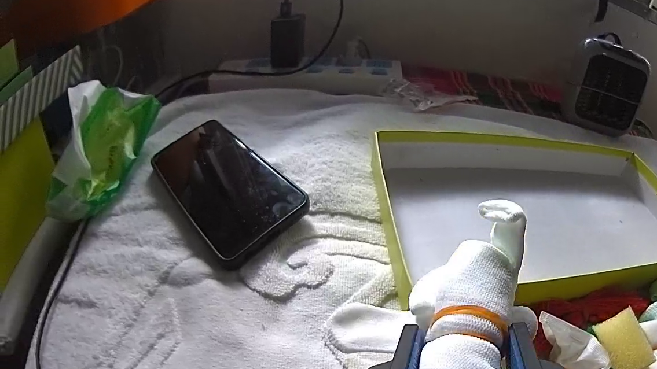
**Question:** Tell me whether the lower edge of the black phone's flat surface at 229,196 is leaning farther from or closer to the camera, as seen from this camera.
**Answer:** Closer.

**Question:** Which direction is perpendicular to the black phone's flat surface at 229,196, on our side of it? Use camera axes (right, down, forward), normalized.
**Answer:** [-0.07, -0.72, -0.69]

